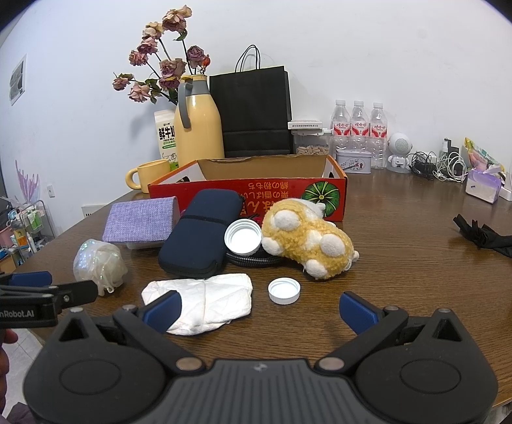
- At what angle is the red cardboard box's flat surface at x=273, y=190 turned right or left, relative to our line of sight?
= 6 deg left
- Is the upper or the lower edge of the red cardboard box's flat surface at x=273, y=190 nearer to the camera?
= the upper edge
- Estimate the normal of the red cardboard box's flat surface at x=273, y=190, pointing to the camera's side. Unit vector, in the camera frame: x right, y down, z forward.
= (-0.16, 0.41, -0.90)
